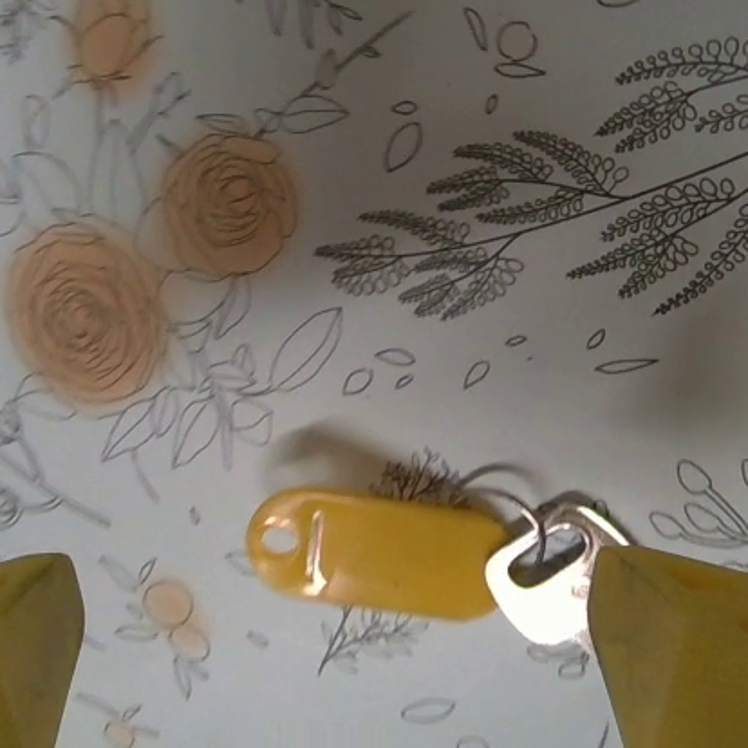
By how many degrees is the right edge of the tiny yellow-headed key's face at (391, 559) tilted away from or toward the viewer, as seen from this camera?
Away by 3 degrees.
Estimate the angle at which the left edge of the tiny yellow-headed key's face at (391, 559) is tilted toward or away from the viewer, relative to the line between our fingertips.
Away by 2 degrees.
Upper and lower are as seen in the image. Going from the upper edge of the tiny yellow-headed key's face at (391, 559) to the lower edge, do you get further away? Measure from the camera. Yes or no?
Yes.
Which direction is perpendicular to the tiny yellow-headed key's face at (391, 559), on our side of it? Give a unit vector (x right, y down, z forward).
[0.03, 0.25, -0.97]
